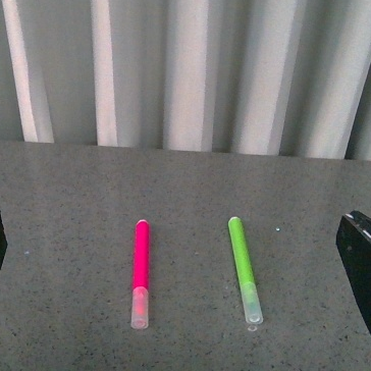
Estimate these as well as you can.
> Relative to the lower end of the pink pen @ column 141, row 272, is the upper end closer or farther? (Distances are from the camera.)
Farther
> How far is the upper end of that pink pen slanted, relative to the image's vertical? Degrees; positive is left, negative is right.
-2
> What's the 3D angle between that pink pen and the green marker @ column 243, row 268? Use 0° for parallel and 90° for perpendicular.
1°
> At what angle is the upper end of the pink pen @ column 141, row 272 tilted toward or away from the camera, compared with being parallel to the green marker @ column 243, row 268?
0°
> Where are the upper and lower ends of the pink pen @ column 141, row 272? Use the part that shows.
column 143, row 219 and column 138, row 328
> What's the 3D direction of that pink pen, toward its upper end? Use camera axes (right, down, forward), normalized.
x=-0.05, y=-0.62, z=0.78
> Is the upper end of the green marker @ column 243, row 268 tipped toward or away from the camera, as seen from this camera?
Away
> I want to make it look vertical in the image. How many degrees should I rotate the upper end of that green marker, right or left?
Turn it 11° right
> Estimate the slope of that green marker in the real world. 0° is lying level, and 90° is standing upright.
2°
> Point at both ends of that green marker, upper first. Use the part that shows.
column 233, row 217 and column 255, row 324
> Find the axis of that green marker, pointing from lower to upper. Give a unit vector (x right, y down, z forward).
x=-0.04, y=-0.62, z=0.78
